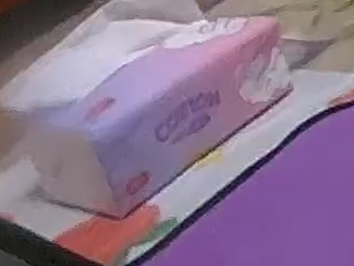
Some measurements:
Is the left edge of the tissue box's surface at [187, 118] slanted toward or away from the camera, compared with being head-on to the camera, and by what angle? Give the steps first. Normal (right, down, forward): [0.64, 0.12, -0.76]
Result: 41 degrees toward
